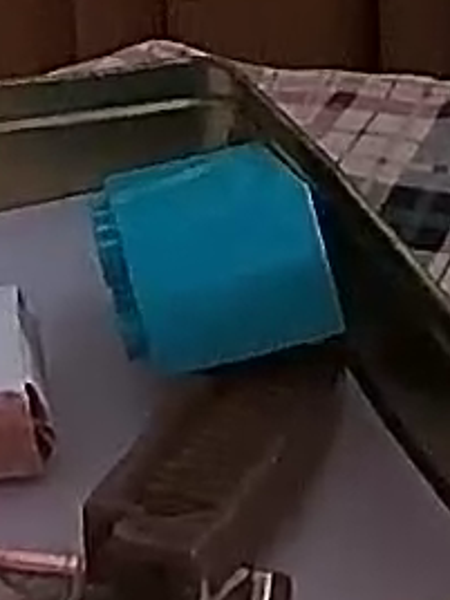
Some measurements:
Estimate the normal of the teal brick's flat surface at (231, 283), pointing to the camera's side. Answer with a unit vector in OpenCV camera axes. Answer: [0.08, 0.15, -0.99]
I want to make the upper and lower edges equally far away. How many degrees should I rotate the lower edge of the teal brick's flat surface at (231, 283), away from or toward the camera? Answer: turn it 8° toward the camera
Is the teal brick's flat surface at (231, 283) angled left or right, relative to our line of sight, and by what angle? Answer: 5° right
